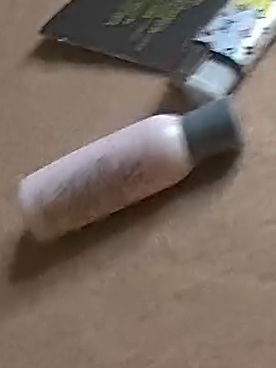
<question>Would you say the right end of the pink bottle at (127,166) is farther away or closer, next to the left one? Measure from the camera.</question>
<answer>closer</answer>
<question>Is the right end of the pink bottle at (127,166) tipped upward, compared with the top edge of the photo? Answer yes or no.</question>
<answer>yes</answer>
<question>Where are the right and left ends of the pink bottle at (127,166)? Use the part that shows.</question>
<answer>(235,118) and (24,220)</answer>
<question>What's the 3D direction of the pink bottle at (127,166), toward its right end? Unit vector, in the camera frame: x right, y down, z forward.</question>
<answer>(0.90, -0.38, -0.22)</answer>
